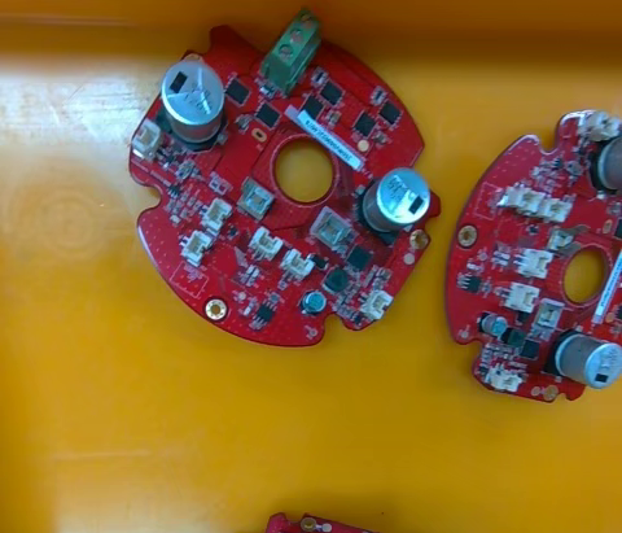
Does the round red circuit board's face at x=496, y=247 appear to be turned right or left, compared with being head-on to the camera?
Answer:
Right.
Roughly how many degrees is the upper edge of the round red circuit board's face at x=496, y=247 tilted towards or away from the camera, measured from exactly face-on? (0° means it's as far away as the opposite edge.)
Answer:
Towards by 6 degrees.
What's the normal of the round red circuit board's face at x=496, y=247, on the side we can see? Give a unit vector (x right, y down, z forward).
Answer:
(0.28, 0.09, -0.96)
